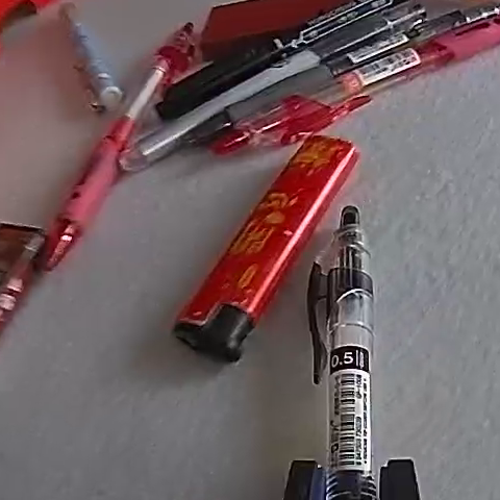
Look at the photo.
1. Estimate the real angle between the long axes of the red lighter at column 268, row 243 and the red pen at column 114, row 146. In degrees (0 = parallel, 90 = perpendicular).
16 degrees
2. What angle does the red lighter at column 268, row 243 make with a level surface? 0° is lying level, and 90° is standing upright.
1 degree
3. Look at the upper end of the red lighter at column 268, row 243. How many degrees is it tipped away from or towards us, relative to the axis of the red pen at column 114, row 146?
8 degrees towards
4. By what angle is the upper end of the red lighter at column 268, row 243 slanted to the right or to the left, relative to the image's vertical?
34 degrees right
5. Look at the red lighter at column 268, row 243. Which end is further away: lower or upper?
Upper
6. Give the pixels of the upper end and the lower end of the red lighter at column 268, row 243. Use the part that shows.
column 342, row 137 and column 197, row 351
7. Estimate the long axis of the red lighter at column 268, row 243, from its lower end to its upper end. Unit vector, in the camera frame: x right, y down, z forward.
x=0.49, y=-0.71, z=0.51
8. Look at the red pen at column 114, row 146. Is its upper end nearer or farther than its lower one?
Farther
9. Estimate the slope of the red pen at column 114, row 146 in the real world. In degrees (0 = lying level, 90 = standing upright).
1 degree
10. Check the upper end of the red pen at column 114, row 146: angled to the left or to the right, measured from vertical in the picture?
Right
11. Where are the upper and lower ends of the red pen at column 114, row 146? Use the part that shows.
column 193, row 26 and column 43, row 271
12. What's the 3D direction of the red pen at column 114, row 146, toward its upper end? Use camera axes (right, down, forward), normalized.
x=0.24, y=-0.73, z=0.64
